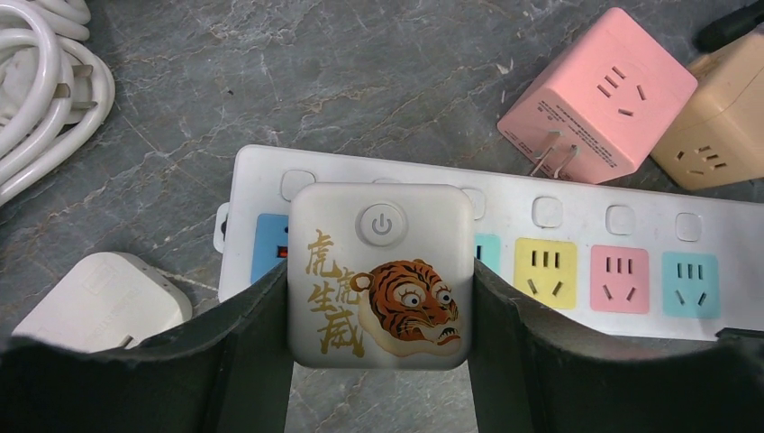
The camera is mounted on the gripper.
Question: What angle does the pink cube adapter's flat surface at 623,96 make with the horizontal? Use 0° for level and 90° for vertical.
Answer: 1°

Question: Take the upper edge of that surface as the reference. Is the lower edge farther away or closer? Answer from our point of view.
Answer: closer

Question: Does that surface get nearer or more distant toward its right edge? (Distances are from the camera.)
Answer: more distant

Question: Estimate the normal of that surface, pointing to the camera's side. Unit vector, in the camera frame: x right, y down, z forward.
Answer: [0.13, -0.12, -0.98]

